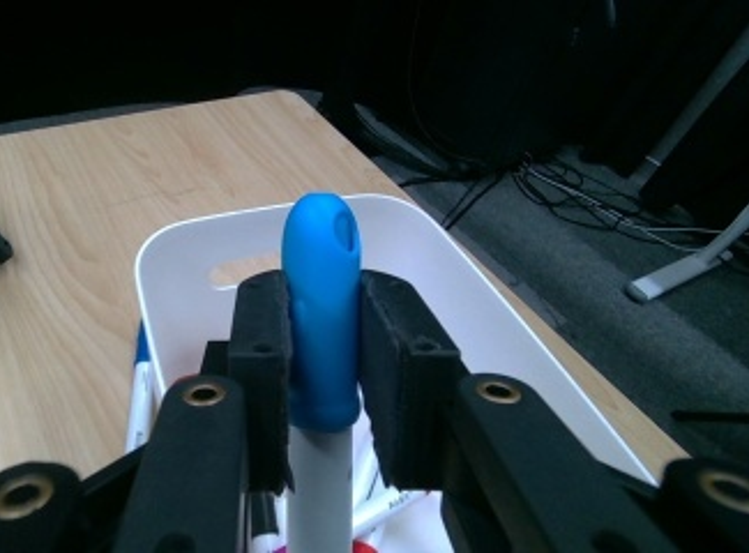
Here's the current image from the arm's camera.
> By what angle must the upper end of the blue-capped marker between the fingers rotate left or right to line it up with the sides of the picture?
turn it 3 degrees right
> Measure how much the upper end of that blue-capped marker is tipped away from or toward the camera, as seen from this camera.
7 degrees toward
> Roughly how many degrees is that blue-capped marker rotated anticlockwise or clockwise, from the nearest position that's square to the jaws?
3 degrees anticlockwise
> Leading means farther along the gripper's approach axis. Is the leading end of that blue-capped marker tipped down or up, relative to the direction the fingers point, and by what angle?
74 degrees up
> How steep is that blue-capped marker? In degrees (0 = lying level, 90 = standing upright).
43 degrees
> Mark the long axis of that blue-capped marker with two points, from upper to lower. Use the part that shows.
(318, 194) and (328, 429)
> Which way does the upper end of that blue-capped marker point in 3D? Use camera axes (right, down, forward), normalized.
x=-0.04, y=-1.00, z=-0.05
